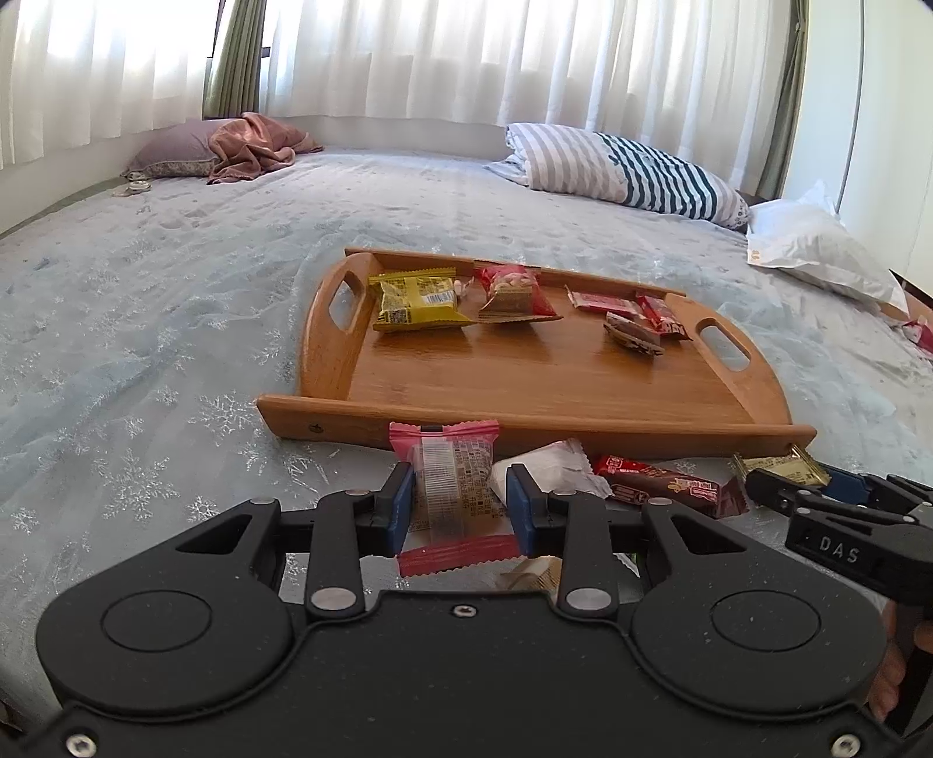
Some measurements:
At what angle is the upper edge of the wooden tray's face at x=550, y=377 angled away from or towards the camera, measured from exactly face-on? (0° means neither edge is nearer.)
56 degrees away from the camera
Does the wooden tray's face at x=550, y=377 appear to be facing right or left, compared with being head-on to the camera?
right
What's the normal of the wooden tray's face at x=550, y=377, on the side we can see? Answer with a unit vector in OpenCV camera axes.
x=0.14, y=-0.80, z=-0.58
